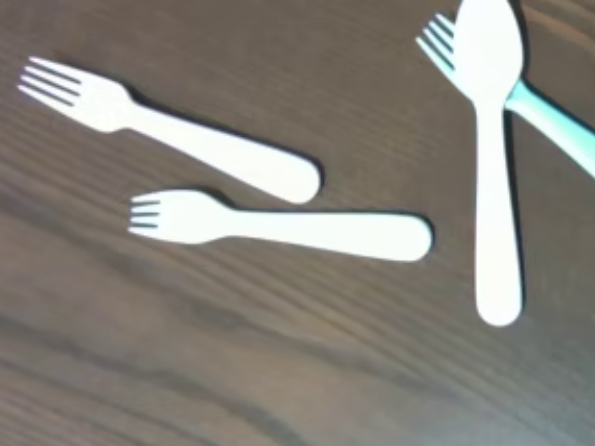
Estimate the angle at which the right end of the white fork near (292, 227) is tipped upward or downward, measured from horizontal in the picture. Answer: down by 5 degrees
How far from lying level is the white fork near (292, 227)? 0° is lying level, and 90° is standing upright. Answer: 0 degrees
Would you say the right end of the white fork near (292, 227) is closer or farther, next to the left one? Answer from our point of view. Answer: closer
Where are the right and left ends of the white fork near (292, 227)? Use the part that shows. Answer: (431, 240) and (129, 211)
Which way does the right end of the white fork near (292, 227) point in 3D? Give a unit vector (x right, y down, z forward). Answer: (0.88, 0.05, -0.46)
